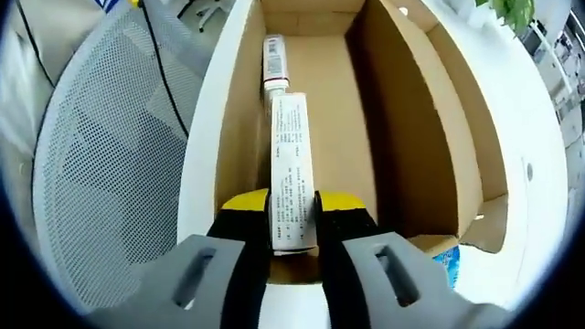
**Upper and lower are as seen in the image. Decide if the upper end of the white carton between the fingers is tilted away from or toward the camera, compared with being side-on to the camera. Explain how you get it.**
Ends: upper 289,93; lower 293,254
Axis, lower to upper (right, down, forward): [-0.02, -0.92, 0.38]
Result: Away from the camera.

